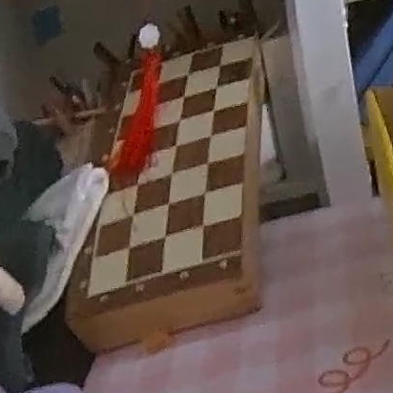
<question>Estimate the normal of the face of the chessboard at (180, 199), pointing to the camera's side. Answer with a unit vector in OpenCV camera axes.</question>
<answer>(-0.35, -0.66, -0.67)</answer>
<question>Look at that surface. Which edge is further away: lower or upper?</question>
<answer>The upper edge.</answer>
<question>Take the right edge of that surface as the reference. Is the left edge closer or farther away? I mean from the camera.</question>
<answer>Farther away.</answer>
